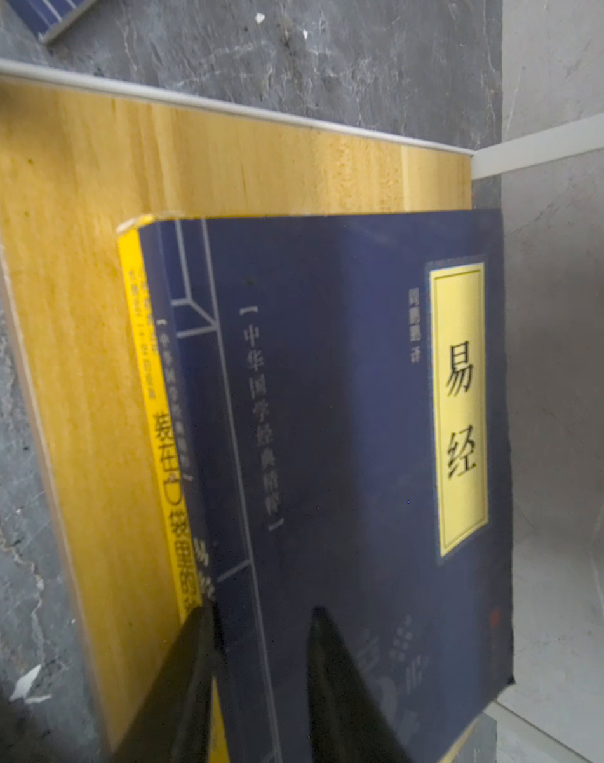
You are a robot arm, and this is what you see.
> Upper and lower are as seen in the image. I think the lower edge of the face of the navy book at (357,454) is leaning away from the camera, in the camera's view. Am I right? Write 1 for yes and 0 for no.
1
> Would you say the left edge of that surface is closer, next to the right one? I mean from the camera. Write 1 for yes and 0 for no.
1
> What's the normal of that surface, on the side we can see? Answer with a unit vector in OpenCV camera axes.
(0.68, 0.08, -0.73)
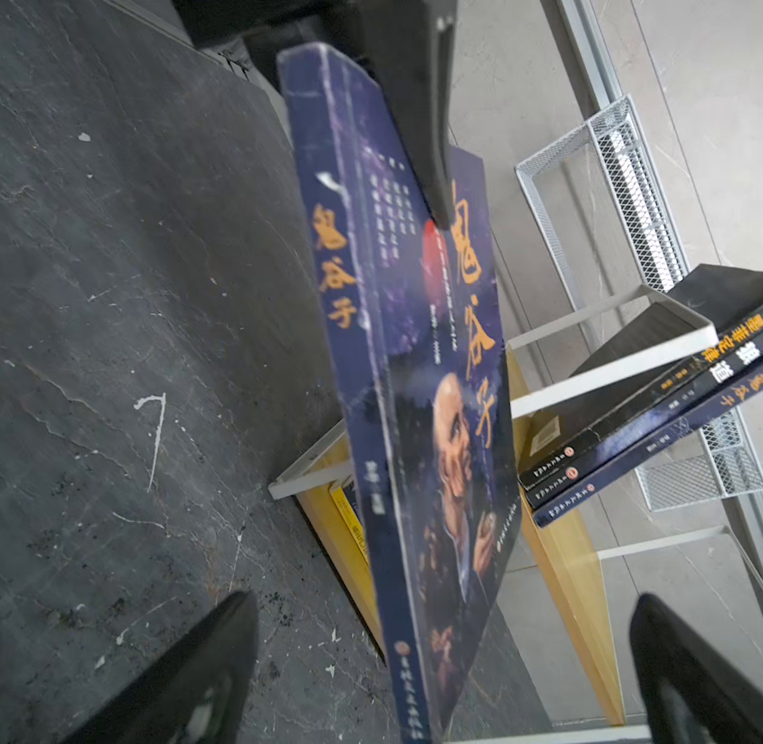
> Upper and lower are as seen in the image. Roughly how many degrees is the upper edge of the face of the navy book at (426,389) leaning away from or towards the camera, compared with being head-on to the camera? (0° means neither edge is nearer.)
away by 3 deg
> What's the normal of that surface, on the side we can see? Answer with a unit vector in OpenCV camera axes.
(0.88, -0.03, -0.48)
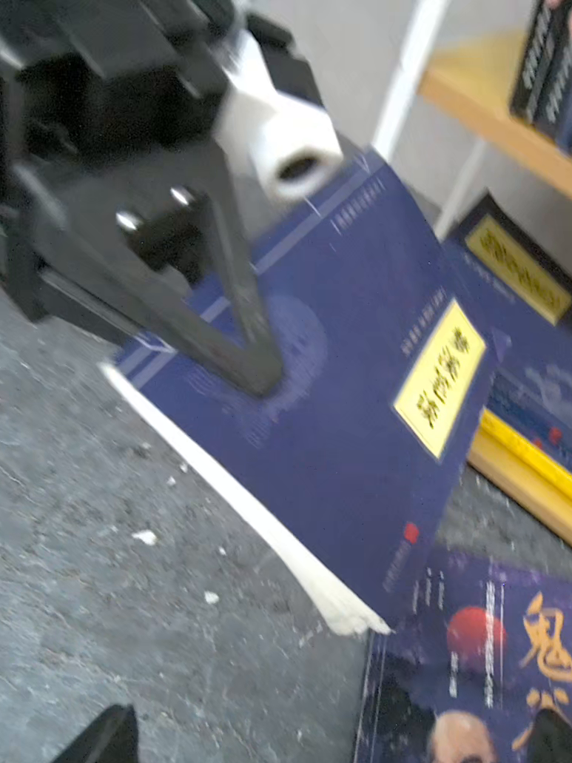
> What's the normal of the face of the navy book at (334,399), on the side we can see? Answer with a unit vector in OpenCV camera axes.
(0.53, -0.35, -0.77)
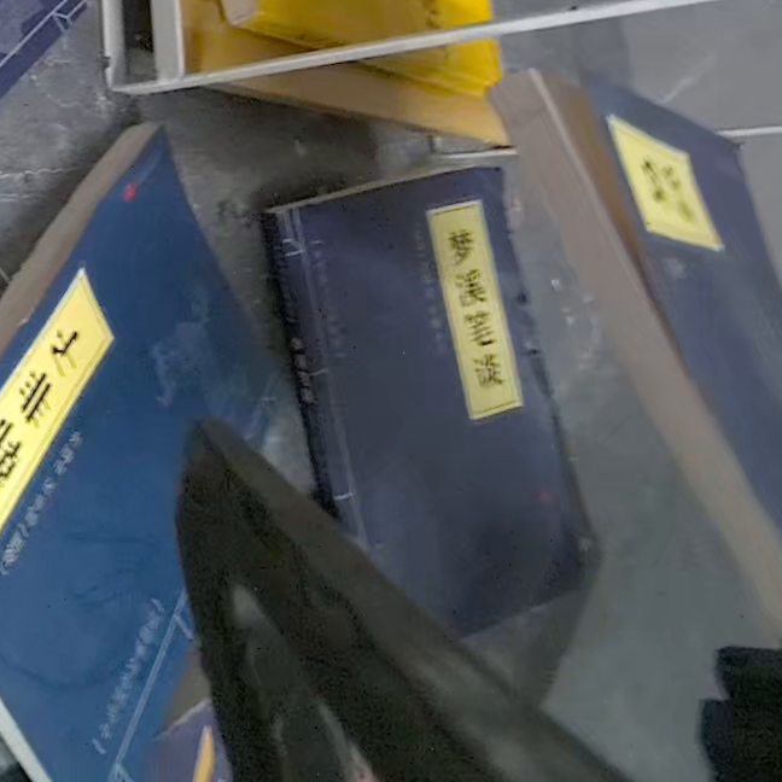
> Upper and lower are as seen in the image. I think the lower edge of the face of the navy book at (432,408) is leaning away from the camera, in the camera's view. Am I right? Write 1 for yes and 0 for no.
1
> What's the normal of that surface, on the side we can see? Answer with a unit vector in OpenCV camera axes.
(0.75, 0.13, -0.65)
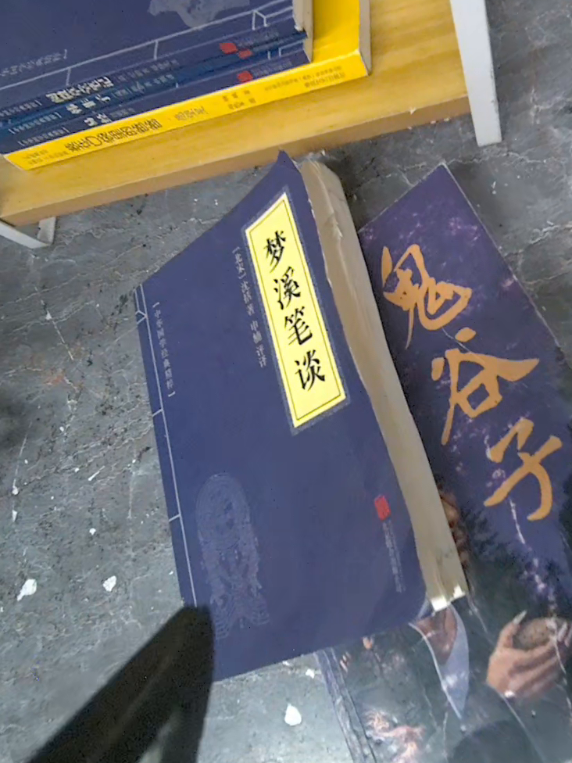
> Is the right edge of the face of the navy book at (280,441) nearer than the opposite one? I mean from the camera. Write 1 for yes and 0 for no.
1
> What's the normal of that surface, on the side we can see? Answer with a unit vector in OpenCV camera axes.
(-0.70, -0.05, -0.72)
